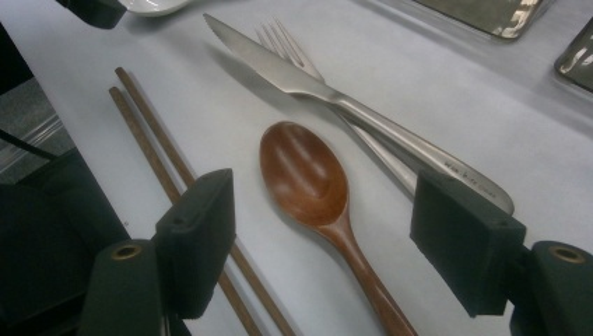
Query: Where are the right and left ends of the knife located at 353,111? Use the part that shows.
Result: 517,206 and 200,25
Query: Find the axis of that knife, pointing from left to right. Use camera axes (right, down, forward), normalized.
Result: (0.79, 0.54, -0.30)
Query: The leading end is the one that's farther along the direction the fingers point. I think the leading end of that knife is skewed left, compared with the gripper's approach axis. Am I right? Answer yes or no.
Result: yes
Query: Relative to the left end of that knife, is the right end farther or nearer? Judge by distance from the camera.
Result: nearer
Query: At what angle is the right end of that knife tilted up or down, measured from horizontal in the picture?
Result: 30° down
